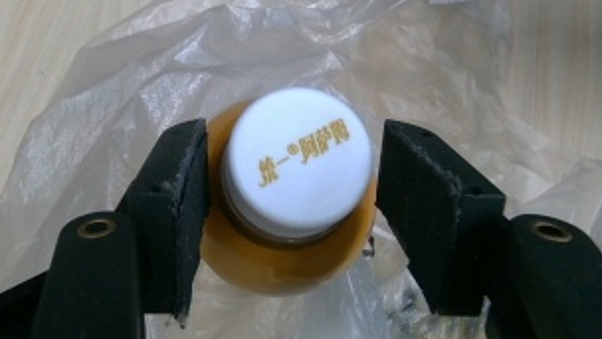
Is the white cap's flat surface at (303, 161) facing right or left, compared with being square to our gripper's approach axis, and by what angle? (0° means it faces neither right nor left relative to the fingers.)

Right by 2 degrees

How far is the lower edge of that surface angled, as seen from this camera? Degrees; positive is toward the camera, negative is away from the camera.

8

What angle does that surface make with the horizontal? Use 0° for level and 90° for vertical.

5 degrees

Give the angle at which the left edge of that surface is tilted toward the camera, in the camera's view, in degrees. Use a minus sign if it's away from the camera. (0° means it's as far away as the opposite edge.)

8

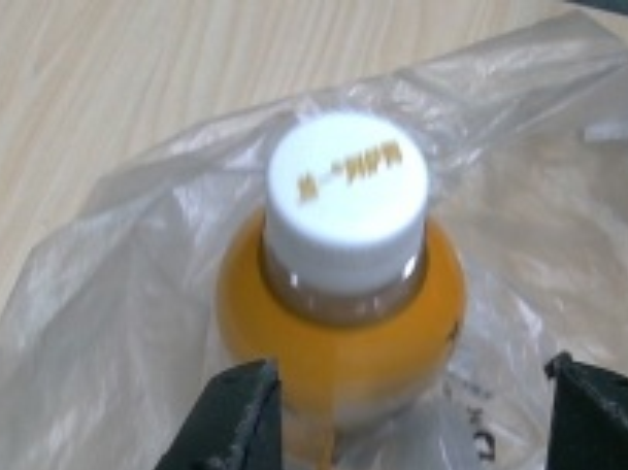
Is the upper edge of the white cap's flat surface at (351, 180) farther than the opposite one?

Yes

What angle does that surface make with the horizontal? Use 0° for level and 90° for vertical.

3 degrees

